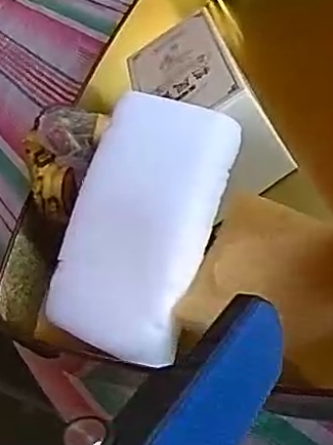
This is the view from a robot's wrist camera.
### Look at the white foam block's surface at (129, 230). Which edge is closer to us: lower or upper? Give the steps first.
Normal (right, down, forward): x=-0.46, y=-0.27, z=-0.85
Result: Lower

